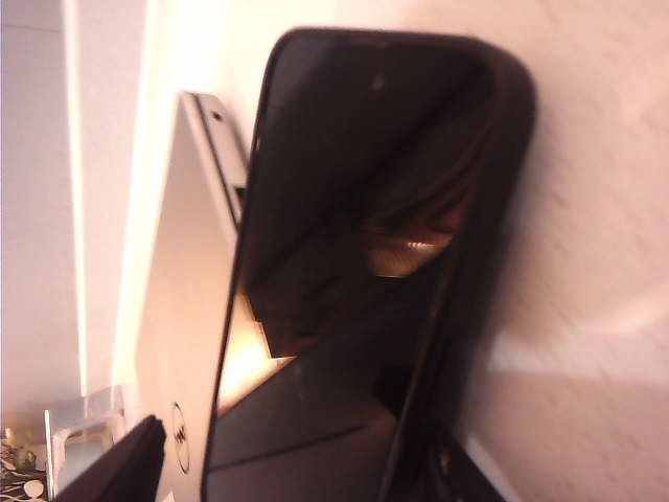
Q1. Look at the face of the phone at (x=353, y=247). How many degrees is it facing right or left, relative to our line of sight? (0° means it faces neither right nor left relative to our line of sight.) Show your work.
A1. Normal (right, down, forward): x=-0.80, y=0.06, z=-0.60
Result: Left by 51°

